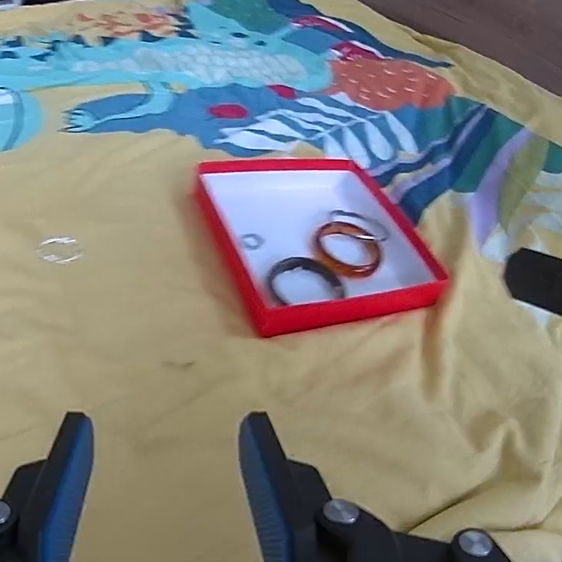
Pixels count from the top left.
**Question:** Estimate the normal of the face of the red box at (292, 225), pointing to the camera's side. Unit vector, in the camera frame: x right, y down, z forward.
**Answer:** x=0.23, y=-0.69, z=-0.69

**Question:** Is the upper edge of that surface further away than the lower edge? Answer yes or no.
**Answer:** yes

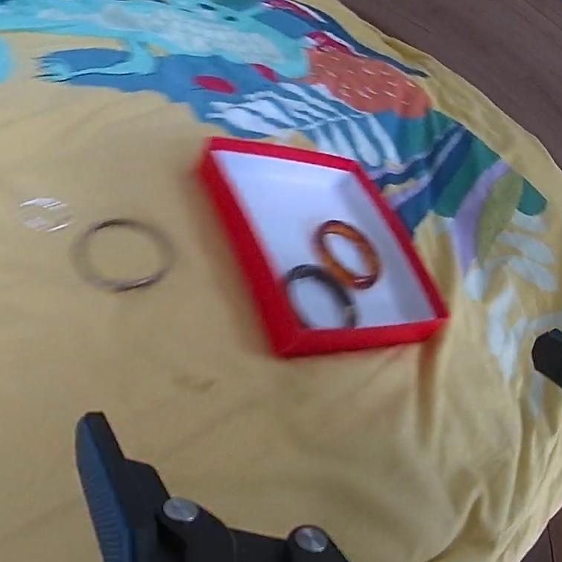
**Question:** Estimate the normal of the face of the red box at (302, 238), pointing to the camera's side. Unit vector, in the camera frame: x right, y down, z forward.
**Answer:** x=0.46, y=-0.62, z=-0.63

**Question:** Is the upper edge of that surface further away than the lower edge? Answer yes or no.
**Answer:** yes

